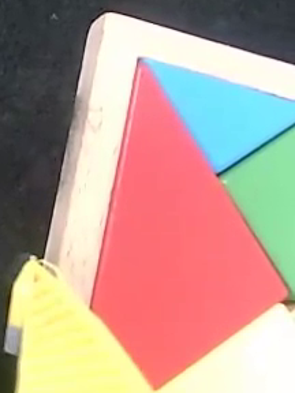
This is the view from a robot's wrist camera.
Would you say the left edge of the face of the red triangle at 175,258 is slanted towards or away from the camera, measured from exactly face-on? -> Towards.
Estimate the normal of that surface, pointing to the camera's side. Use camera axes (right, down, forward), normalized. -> [0.52, -0.12, -0.85]
